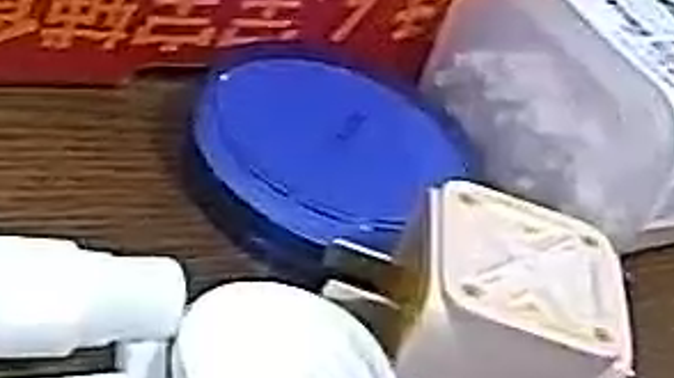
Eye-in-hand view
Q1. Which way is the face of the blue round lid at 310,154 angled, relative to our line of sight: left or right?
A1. right

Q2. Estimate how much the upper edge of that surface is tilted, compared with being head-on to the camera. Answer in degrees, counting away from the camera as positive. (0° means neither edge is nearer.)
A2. 52

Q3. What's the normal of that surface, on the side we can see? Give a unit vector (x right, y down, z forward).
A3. (0.26, -0.75, -0.61)

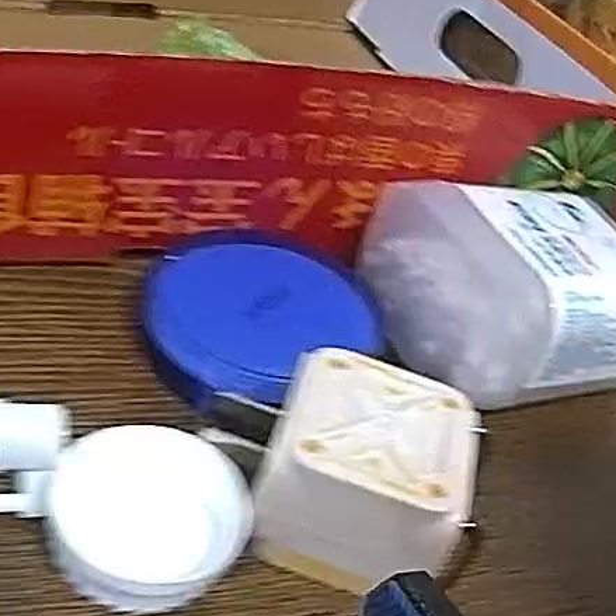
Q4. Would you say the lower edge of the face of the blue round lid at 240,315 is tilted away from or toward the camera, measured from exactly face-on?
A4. toward

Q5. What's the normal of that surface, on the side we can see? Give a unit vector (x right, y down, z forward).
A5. (0.18, -0.74, -0.65)

